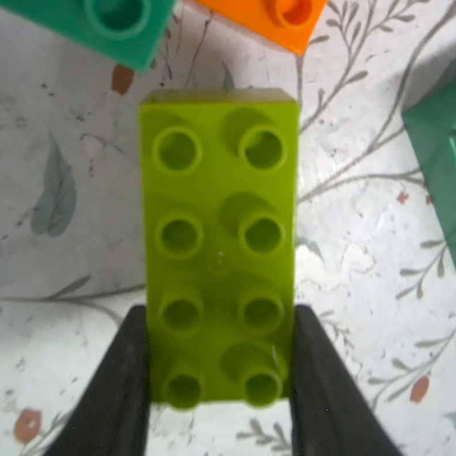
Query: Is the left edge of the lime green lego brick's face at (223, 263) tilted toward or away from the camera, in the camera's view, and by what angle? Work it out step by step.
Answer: Normal (right, down, forward): x=0.05, y=0.40, z=-0.91
Result: toward the camera by 2 deg
